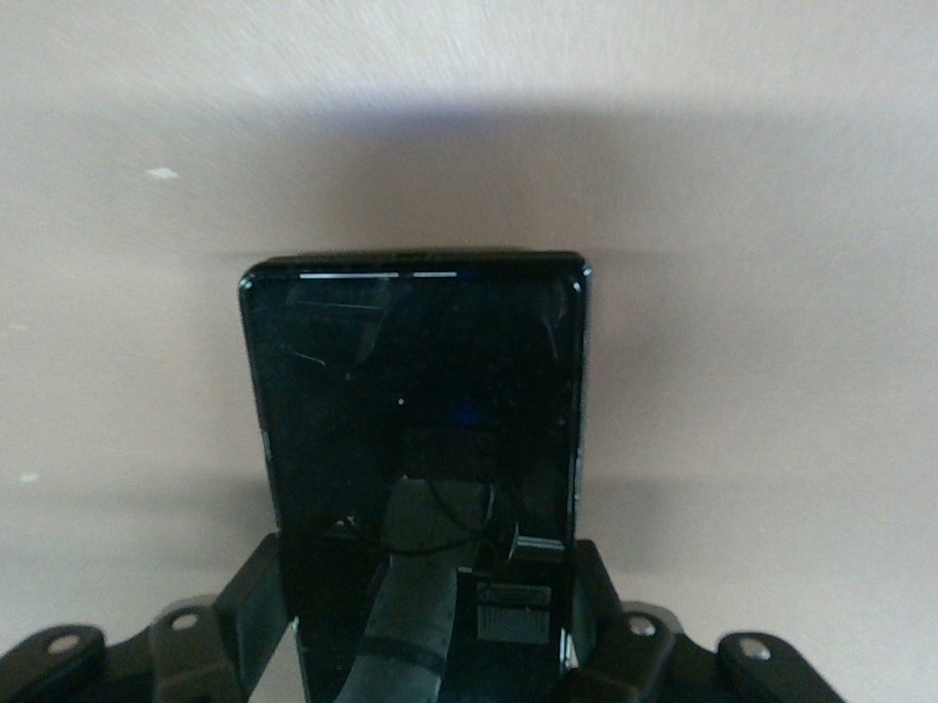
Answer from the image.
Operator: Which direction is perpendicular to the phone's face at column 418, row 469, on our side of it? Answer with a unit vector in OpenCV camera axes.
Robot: (-0.05, 0.31, -0.95)
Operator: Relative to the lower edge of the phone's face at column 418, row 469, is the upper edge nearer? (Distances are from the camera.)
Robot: Yes.
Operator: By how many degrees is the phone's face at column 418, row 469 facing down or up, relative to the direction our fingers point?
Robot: 11° down.
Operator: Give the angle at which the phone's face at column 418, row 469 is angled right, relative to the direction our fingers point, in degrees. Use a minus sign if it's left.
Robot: -3
